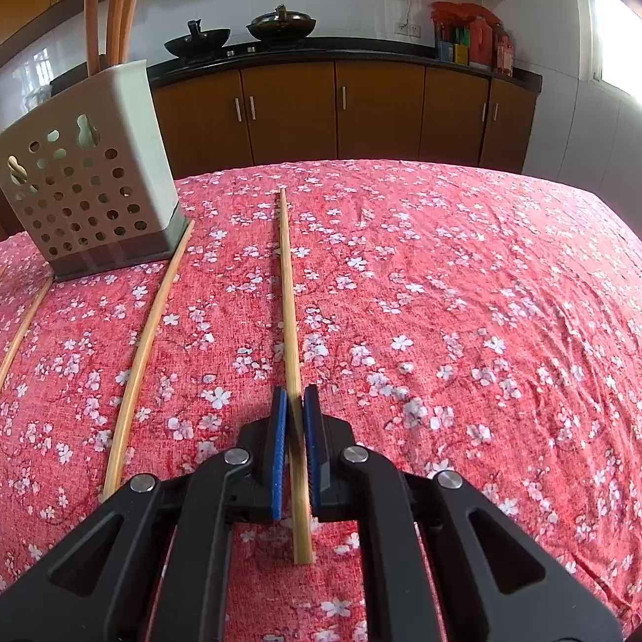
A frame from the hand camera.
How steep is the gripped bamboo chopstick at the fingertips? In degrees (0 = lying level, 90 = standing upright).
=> 0 degrees.
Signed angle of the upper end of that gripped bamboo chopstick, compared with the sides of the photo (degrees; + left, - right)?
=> 3
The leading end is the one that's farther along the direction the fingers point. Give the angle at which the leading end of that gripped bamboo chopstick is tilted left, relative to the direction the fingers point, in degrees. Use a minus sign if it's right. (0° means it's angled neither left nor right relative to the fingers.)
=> 4
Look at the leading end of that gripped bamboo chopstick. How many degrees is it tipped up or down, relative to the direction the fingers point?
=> 35 degrees up.
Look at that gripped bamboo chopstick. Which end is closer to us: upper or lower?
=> The lower end.
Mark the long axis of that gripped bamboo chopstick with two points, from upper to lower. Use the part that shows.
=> (282,187) and (304,564)
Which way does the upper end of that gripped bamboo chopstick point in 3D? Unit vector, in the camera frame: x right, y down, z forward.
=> x=-0.11, y=-0.76, z=0.64
